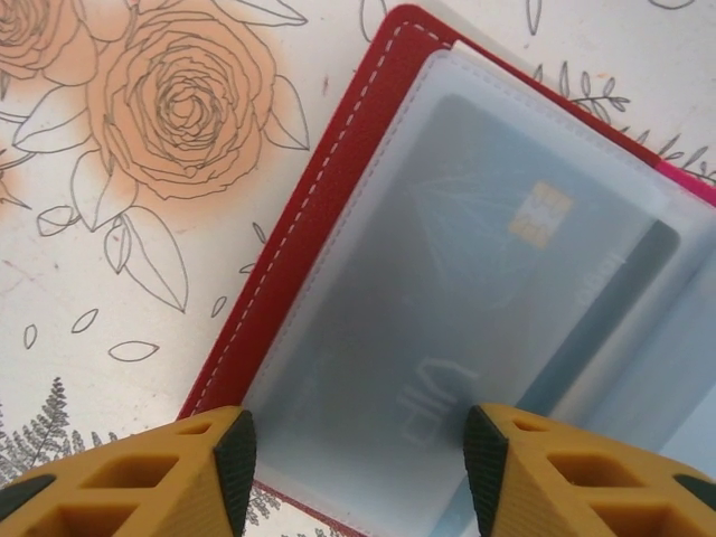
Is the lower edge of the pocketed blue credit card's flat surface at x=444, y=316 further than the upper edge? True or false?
True
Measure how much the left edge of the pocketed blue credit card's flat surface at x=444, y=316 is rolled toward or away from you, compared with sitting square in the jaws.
4 degrees away from me
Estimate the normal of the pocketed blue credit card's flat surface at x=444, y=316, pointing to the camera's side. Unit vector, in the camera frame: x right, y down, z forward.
x=-0.07, y=0.20, z=-0.98
